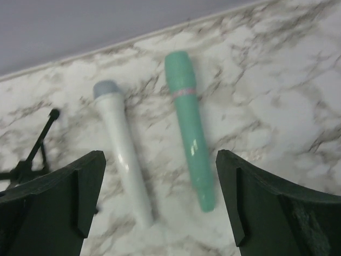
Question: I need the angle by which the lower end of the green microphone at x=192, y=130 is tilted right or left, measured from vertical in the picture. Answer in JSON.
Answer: {"direction": "right", "degrees": 11}

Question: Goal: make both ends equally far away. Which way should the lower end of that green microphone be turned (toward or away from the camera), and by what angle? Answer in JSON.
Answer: {"turn": "away", "degrees": 4}

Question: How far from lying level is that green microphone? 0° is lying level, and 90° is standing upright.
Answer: 5°

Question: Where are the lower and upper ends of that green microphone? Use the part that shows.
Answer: x=208, y=211 and x=176, y=51

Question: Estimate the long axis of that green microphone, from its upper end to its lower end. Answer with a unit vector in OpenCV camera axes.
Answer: (0.19, 0.98, -0.09)

